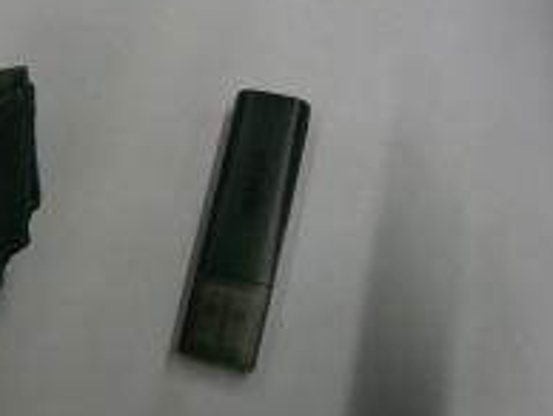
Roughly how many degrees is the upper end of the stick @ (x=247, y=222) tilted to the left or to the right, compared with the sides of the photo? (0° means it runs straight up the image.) 13 degrees to the right
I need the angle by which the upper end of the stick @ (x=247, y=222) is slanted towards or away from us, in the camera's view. 18 degrees away from us
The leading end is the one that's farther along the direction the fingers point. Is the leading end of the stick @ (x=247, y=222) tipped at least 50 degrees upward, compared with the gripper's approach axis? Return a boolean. false
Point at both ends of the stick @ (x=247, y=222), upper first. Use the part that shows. (x=278, y=94) and (x=214, y=362)
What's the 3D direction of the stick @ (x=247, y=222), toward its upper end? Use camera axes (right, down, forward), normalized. x=0.21, y=-0.92, z=0.32
